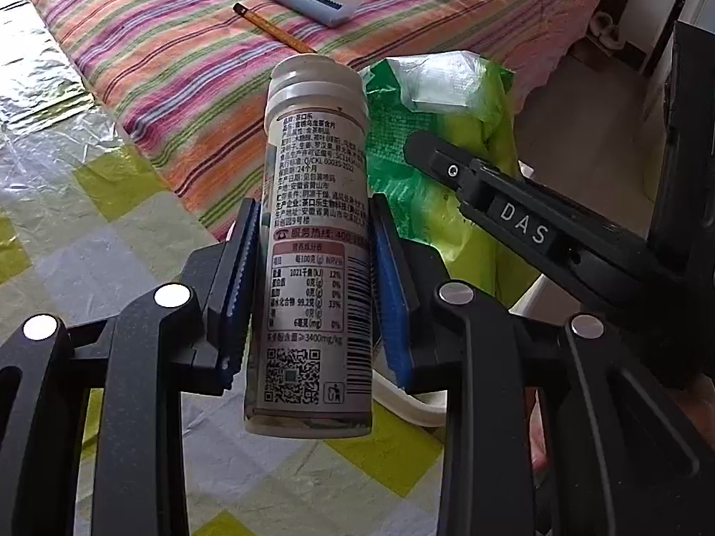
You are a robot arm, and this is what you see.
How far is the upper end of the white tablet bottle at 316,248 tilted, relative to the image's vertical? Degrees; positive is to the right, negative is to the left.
2
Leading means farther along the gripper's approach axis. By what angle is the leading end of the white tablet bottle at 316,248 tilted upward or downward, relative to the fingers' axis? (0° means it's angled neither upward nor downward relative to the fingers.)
upward by 40 degrees
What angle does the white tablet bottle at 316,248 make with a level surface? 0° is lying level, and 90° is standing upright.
18 degrees
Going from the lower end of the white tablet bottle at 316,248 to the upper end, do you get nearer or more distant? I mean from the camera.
more distant
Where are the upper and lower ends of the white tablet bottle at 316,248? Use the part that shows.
323,54 and 307,439
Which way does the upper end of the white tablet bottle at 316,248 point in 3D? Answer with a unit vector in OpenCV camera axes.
(0.00, -0.97, 0.24)
